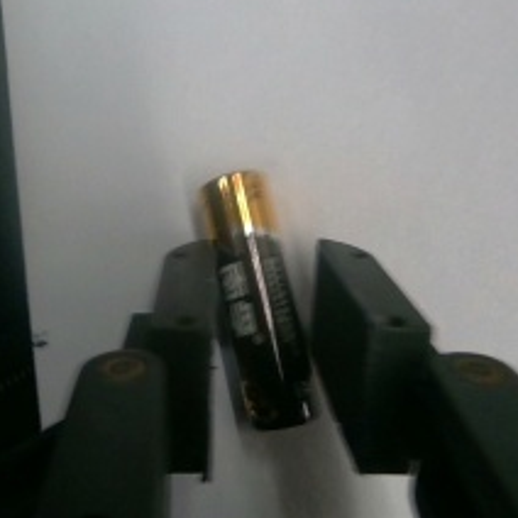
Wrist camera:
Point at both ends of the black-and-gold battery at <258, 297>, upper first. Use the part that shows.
<229, 173> and <288, 426>
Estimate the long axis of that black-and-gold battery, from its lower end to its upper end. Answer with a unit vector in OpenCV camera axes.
[-0.23, -0.97, 0.05]
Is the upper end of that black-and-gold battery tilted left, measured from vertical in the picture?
yes
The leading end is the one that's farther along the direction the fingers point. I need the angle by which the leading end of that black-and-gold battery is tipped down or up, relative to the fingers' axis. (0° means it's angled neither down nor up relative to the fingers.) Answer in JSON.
{"direction": "up", "degrees": 68}
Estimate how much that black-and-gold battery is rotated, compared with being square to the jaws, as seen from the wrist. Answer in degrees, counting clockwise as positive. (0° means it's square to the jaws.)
-14
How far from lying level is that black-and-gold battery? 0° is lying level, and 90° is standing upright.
5°
